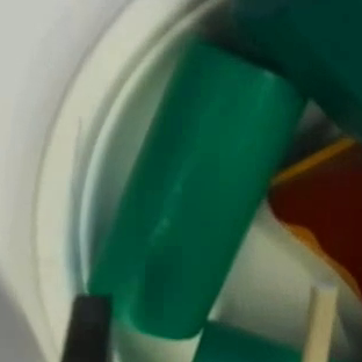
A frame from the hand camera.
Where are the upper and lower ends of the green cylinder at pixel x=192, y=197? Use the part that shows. x=253, y=63 and x=132, y=328
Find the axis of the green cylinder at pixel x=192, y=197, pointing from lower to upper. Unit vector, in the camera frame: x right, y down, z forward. [0.41, -0.90, -0.16]
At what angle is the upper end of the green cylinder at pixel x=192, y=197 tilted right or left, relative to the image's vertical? right by 25 degrees
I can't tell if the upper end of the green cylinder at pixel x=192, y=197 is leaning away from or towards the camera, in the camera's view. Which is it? towards
